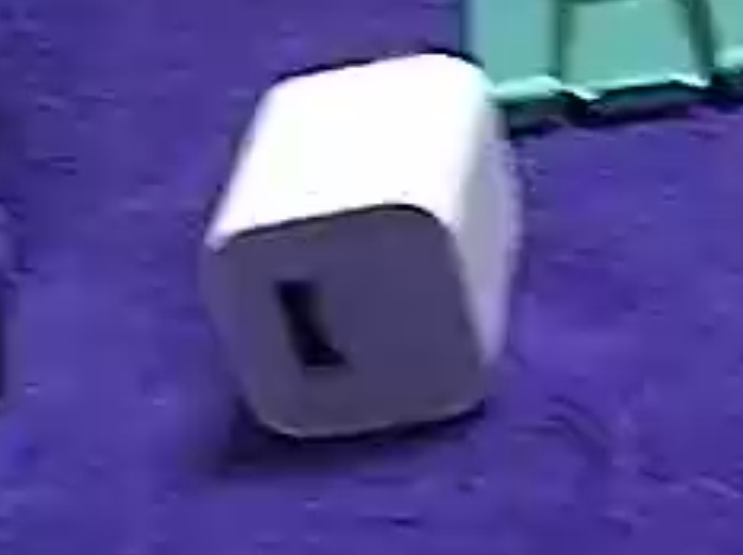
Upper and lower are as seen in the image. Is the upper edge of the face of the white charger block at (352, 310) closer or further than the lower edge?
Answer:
closer
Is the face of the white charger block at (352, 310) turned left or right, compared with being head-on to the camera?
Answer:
left
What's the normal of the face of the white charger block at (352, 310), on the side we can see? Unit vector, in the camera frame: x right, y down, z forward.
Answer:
x=-0.19, y=0.50, z=-0.84
